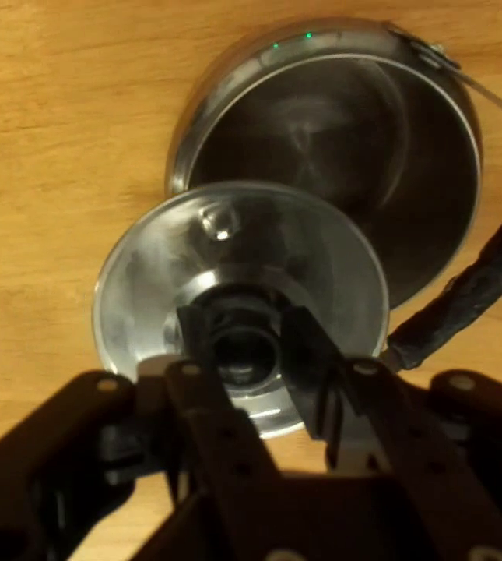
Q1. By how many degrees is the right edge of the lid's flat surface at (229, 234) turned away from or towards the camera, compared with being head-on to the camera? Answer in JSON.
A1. {"direction": "away", "degrees": 4}

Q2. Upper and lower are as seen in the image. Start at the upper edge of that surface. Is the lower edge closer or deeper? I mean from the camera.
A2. Deeper.

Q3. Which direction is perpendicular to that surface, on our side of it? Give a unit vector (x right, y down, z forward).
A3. [0.11, 0.33, -0.94]

